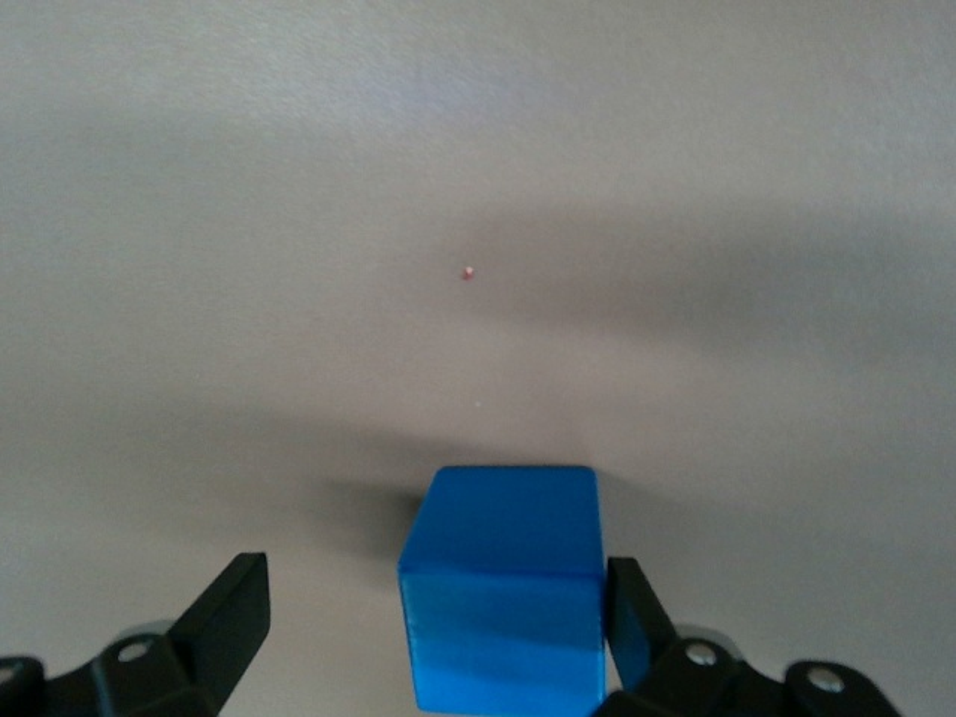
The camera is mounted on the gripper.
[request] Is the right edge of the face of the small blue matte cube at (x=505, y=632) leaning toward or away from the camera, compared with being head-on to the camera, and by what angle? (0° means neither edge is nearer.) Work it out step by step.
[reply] Normal (right, down, forward): (-0.14, 0.29, -0.95)
Result: Toward by 8 degrees.
